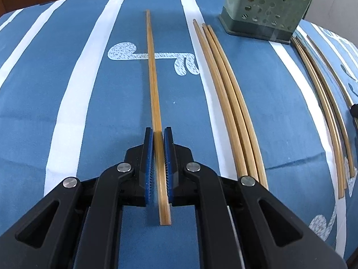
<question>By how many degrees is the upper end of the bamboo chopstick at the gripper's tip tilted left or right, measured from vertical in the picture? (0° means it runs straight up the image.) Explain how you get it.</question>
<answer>Ends: upper (148,9); lower (165,225)
Result: left by 5°</answer>
